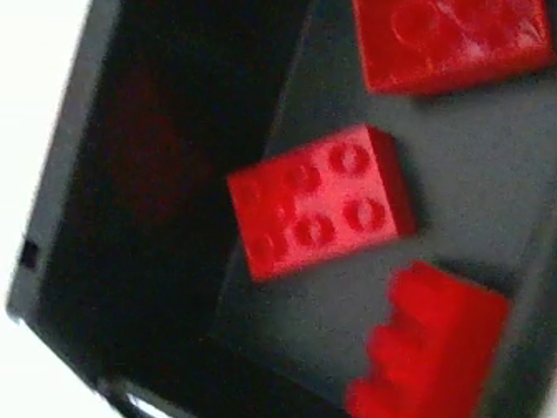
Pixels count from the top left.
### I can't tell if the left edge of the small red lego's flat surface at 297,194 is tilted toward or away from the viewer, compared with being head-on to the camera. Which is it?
Away

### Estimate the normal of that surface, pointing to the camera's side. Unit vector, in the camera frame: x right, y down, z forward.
(-0.45, 0.02, -0.89)

